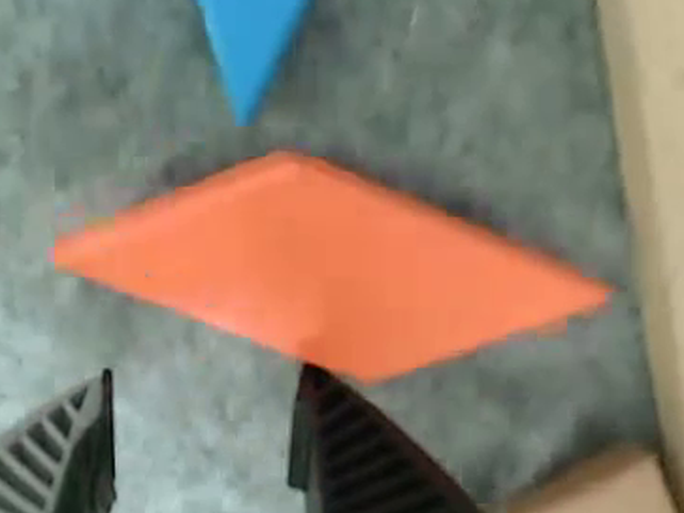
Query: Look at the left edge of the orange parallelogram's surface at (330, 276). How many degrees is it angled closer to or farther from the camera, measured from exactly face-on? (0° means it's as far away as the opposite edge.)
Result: 5° closer to the camera
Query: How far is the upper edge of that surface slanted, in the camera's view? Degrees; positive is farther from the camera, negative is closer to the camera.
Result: -32
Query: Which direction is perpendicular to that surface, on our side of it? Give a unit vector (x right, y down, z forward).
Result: [0.09, 0.51, -0.86]
